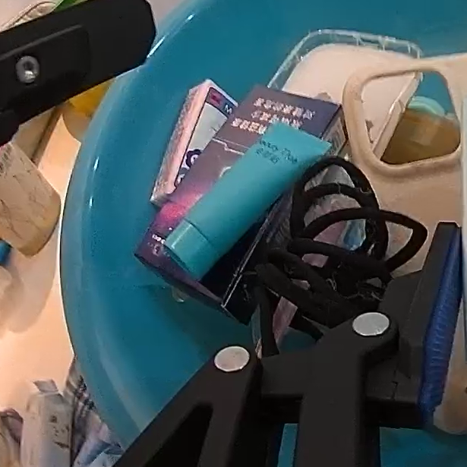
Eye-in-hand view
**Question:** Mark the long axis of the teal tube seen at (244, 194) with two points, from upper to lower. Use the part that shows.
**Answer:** (313, 125) and (179, 265)

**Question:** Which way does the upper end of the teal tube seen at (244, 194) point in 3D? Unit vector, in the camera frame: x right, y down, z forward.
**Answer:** (0.66, -0.70, 0.29)

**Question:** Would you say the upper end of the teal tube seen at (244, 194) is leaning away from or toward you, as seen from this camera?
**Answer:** Away

